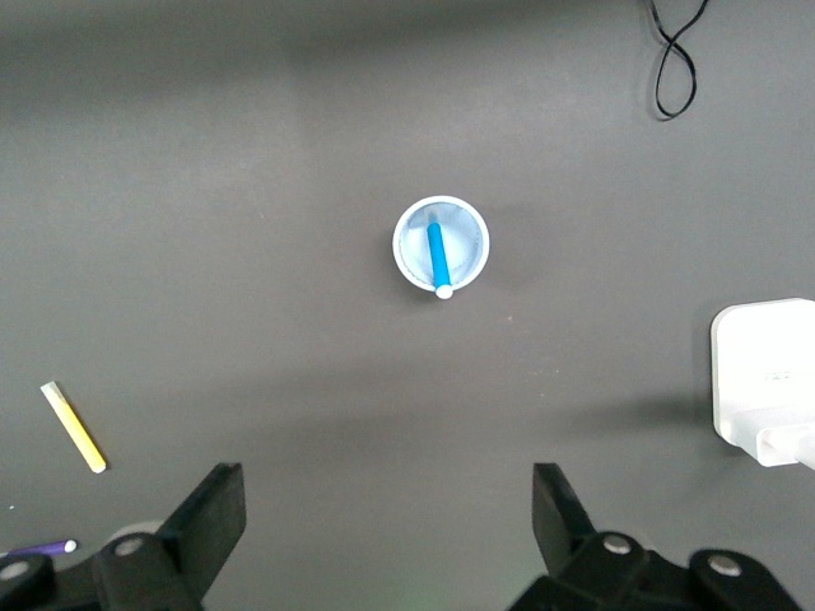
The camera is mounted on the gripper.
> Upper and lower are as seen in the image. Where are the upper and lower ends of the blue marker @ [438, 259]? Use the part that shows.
[432, 219] and [445, 298]
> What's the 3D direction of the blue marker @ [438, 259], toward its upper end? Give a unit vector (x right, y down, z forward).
(-0.07, -0.74, 0.67)
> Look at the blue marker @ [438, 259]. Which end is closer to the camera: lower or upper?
Lower
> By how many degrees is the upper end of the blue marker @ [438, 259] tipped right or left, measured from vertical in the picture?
Left by 9 deg
